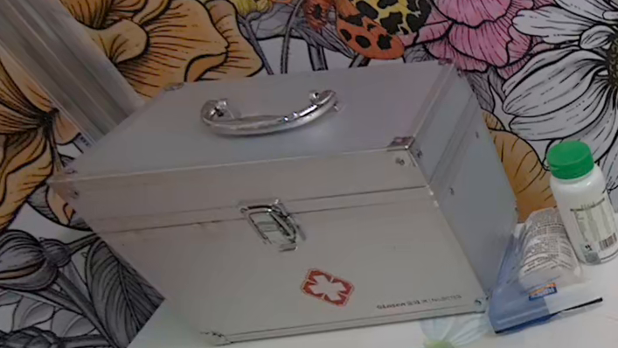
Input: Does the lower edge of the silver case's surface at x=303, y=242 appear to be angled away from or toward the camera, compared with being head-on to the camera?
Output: Away.
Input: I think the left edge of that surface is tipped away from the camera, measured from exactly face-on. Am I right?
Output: Yes.
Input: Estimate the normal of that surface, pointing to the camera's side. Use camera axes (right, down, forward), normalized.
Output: (-0.36, 0.55, -0.75)
